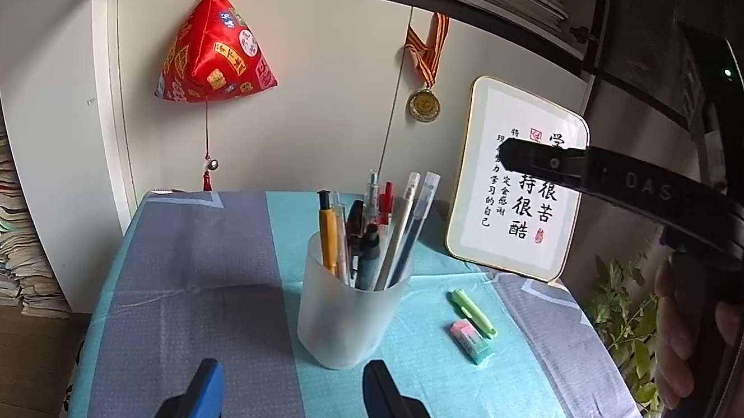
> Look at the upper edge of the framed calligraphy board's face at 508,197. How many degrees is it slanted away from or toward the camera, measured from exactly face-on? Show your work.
Normal (right, down, forward): (0.07, 0.08, -0.99)
Result: toward by 4 deg
